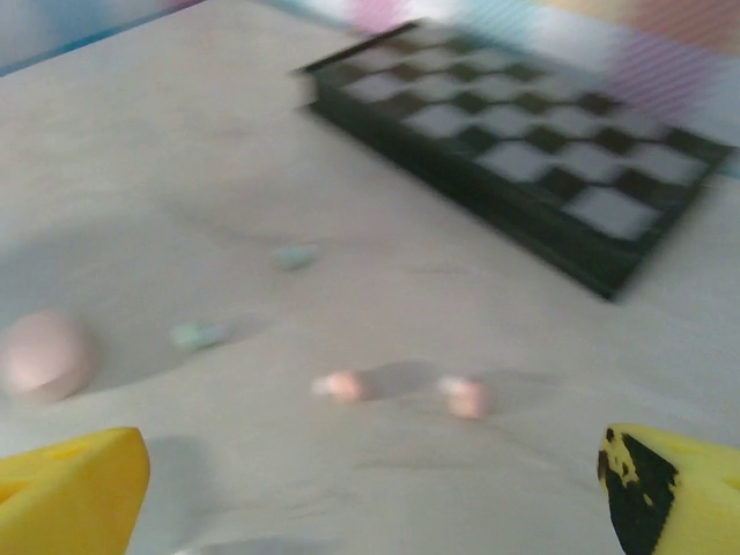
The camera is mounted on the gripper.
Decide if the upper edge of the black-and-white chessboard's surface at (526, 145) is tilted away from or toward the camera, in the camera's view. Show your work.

Normal (right, down, forward): (-0.01, -0.63, -0.78)
Result: away from the camera

